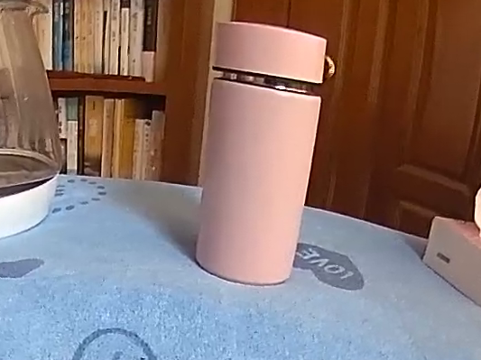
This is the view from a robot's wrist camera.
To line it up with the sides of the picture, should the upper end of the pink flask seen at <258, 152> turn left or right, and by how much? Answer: turn it 6° left
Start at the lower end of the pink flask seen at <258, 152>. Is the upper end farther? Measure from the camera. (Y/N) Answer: N
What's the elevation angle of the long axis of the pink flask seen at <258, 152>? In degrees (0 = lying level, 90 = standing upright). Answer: 87°
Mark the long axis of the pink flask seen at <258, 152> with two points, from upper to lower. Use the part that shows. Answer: <268, 25> and <242, 283>
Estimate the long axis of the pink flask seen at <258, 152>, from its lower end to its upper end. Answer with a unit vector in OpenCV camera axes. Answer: x=0.12, y=-0.97, z=-0.23
